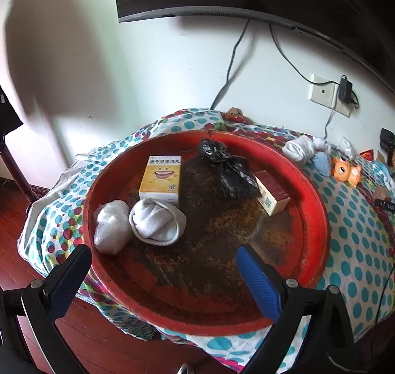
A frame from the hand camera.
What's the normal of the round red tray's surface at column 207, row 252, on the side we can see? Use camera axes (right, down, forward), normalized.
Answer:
x=0.06, y=-0.74, z=-0.67
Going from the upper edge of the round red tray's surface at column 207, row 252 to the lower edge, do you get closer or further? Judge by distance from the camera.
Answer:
closer
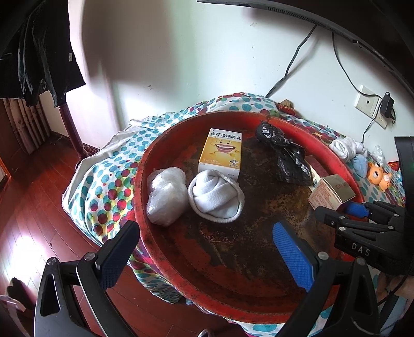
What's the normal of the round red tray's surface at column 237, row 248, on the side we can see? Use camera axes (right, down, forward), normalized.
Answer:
x=0.07, y=-0.72, z=-0.69
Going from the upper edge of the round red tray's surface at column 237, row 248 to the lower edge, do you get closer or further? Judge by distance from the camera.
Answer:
closer
